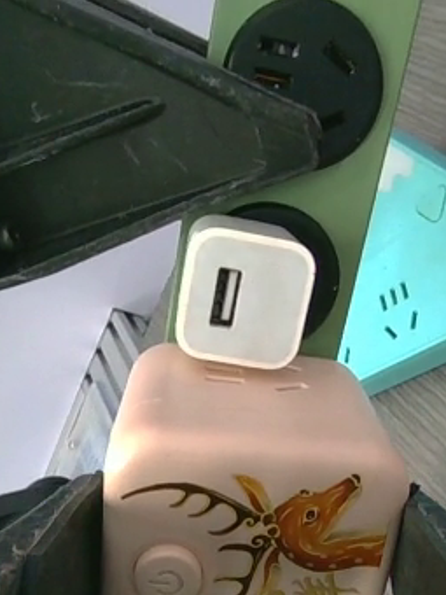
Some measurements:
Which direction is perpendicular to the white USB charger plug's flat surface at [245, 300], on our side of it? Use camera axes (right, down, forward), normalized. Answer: [-0.02, 0.25, -0.97]
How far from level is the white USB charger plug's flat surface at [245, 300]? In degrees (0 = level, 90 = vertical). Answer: 64°
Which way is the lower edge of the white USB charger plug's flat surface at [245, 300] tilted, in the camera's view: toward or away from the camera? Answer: Away
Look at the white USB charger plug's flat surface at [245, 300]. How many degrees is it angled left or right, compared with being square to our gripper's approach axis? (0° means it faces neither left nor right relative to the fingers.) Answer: Right by 3°
